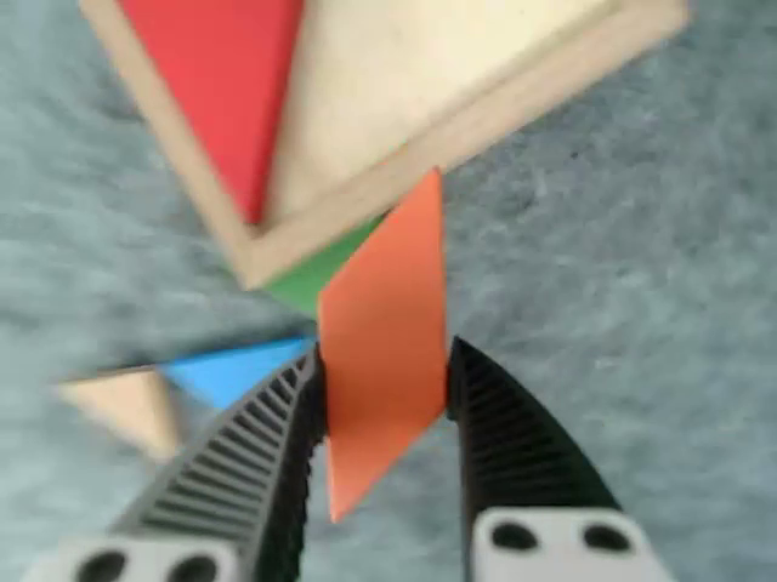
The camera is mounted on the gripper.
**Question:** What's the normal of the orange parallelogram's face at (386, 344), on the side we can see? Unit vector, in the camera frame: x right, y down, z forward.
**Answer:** [-0.10, 0.14, -0.99]

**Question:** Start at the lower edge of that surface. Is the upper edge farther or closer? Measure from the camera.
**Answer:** Closer

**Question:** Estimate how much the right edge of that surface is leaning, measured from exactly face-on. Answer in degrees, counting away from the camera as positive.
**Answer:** -6

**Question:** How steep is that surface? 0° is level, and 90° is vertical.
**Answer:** 6°

